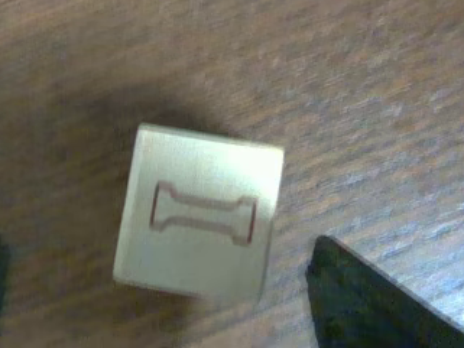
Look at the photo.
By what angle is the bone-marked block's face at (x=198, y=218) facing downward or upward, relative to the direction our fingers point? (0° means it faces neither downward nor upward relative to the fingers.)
33 deg upward

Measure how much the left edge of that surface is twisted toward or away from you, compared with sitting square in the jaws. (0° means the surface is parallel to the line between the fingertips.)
2 deg away from me

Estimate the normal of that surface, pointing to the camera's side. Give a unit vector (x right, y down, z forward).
x=0.12, y=0.04, z=-0.99

